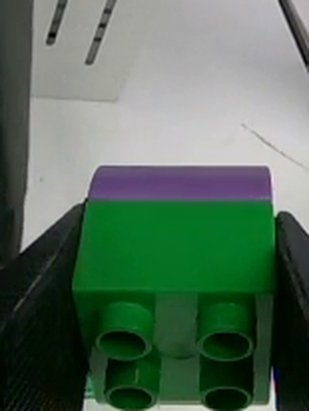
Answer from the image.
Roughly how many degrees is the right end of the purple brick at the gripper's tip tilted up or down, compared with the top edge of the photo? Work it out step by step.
Ends: right (271,183); left (88,184)
Result: 0 deg
